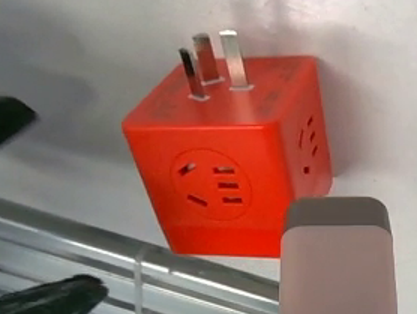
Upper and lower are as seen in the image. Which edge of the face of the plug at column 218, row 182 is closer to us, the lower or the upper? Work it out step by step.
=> Normal (right, down, forward): (-0.36, 0.50, -0.79)
Result: the upper edge
